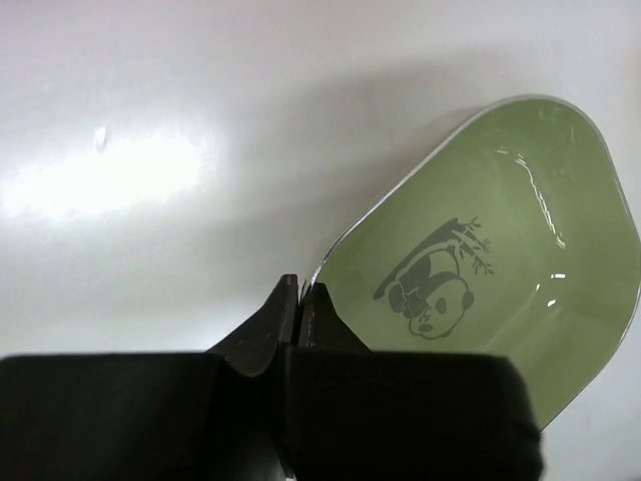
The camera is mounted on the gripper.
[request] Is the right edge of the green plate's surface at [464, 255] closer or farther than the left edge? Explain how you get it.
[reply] Normal (right, down, forward): [0.19, 0.18, -0.96]
Result: farther
